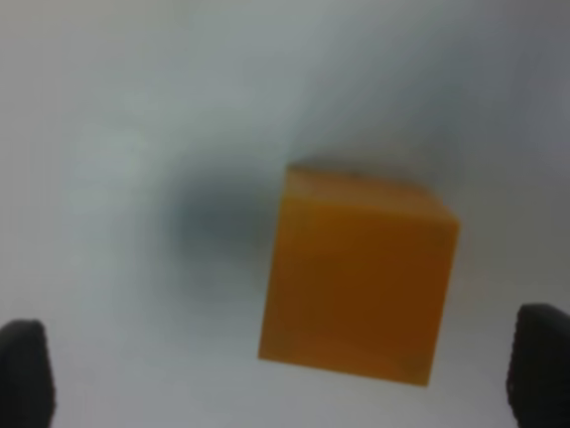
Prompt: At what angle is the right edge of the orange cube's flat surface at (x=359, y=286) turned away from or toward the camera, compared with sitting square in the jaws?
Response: toward the camera by 5 degrees

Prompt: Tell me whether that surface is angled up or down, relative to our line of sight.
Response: down

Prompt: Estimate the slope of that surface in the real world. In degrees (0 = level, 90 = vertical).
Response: 1 degree

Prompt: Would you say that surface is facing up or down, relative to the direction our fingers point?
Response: up

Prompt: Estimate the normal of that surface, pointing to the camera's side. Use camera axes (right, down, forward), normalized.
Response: x=0.00, y=0.18, z=-0.98

